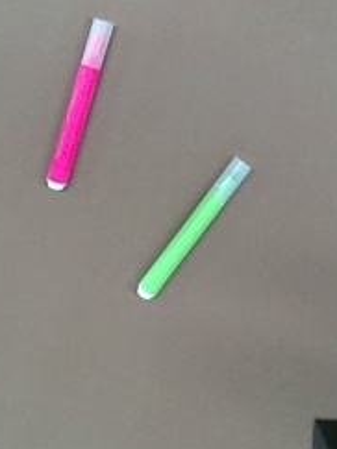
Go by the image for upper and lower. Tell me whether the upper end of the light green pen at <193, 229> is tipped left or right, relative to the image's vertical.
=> Right
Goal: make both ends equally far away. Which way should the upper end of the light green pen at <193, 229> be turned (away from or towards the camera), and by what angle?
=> Turn it away from the camera by 12°
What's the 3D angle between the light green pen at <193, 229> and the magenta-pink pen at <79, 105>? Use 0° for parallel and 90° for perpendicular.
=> 18°
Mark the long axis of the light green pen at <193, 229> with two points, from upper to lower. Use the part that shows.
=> <244, 161> and <142, 297>
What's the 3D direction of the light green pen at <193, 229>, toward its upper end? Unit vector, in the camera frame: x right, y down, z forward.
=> x=0.58, y=-0.78, z=-0.21
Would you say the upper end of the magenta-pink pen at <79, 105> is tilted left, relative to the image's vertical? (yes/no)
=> No
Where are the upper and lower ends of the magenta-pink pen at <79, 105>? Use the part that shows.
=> <104, 20> and <55, 190>
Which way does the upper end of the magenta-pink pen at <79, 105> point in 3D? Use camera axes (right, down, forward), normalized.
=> x=0.30, y=-0.92, z=-0.24
